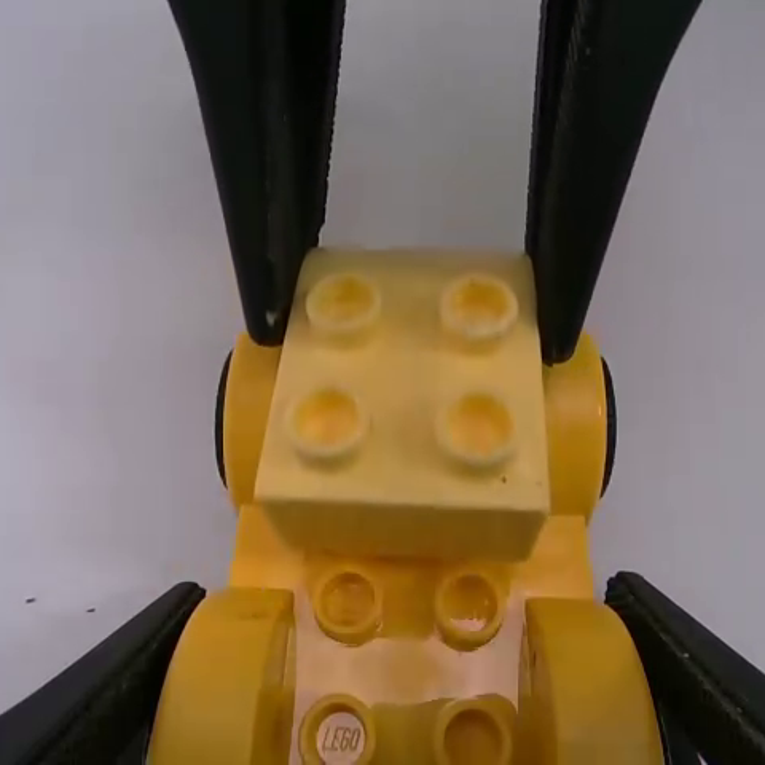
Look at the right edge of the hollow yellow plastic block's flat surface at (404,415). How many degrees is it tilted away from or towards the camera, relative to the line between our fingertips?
towards the camera by 1°
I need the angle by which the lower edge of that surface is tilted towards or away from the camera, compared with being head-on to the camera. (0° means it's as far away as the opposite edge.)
towards the camera by 22°
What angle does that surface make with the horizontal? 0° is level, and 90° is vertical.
7°
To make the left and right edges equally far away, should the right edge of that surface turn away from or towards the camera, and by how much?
turn it away from the camera by 1°
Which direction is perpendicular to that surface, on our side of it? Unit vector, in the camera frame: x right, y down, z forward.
(-0.05, -0.43, -0.90)
